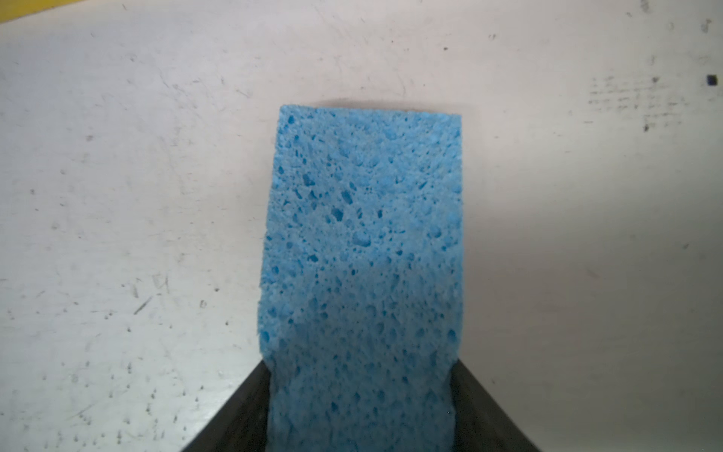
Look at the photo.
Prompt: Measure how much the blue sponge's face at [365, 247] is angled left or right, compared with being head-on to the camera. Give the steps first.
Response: Normal (right, down, forward): (0.00, -0.22, -0.98)
Result: 1 deg right

